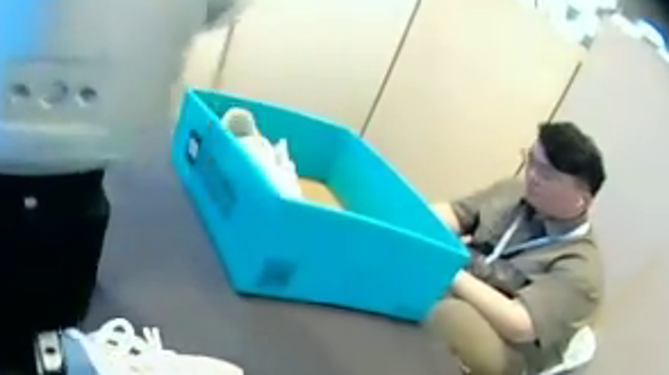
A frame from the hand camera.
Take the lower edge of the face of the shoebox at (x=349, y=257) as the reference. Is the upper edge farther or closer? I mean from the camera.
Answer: Closer.
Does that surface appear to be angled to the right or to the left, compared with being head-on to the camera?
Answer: Right.
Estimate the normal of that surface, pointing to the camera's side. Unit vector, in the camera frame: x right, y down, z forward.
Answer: (0.41, 0.50, -0.76)
